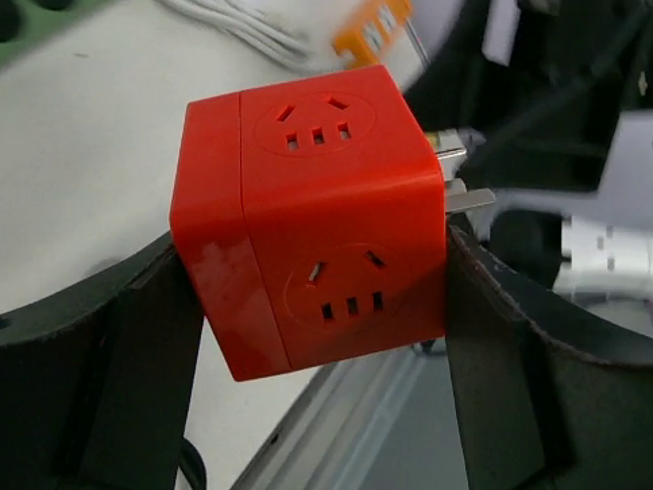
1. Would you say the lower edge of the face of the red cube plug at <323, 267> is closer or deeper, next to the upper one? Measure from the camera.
deeper
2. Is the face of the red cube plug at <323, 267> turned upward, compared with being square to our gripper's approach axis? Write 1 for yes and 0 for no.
1
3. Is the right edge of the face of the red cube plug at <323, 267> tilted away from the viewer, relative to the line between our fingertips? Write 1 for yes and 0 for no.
1
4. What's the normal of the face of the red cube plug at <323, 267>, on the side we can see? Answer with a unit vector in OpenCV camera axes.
x=0.13, y=0.65, z=-0.75
